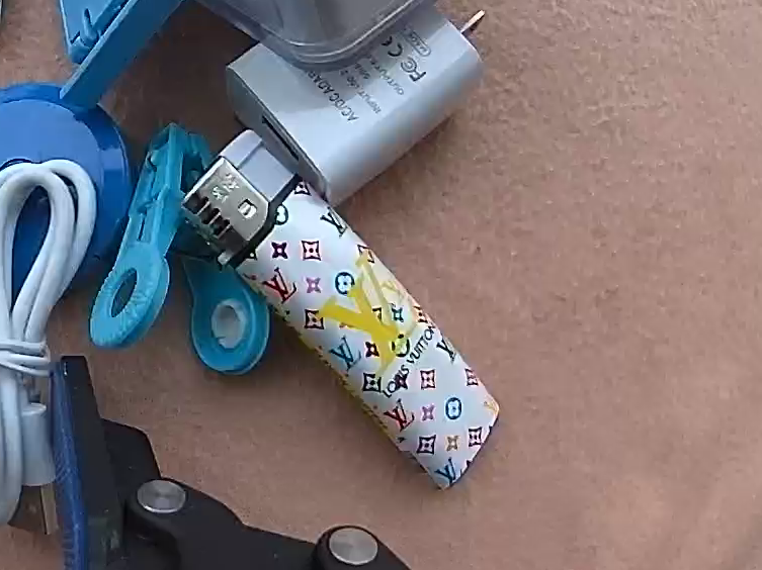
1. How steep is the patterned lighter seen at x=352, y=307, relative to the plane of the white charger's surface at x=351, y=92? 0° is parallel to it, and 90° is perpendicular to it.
11 degrees.
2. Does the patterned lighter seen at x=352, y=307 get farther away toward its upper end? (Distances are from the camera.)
No.
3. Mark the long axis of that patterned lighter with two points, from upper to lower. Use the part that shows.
x=215, y=159 and x=475, y=463
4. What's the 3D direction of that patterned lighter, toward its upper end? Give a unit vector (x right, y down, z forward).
[-0.66, -0.72, -0.23]
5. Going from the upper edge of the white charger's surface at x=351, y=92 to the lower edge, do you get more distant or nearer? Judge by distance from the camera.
Nearer.
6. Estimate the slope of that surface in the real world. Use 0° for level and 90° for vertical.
1 degree.
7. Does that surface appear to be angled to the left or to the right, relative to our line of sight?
Right.
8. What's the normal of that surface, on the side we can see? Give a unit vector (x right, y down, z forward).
[0.22, -0.16, -0.96]
